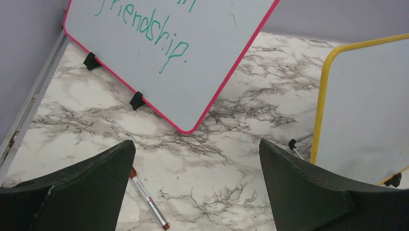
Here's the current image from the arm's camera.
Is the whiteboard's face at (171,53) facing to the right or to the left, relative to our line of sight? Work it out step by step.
Normal (right, down, forward): x=-0.42, y=0.11, z=-0.90
Result: Left

